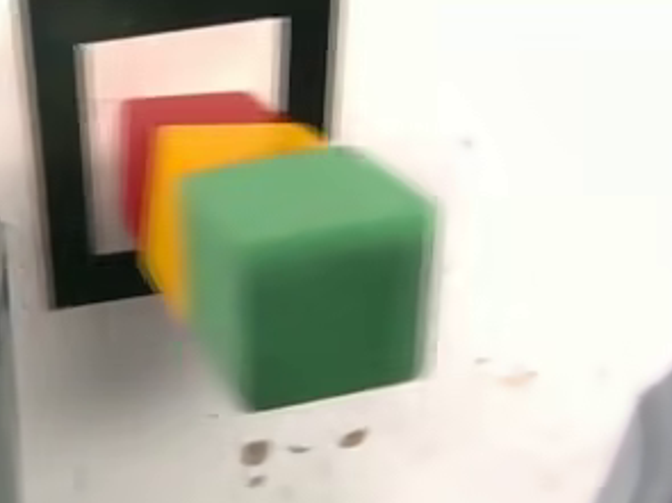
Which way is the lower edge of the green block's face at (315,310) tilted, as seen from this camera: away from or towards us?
away
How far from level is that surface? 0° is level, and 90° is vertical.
1 degree
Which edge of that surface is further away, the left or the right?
the right edge
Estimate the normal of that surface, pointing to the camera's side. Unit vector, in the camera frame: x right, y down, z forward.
[0.43, 0.43, -0.79]
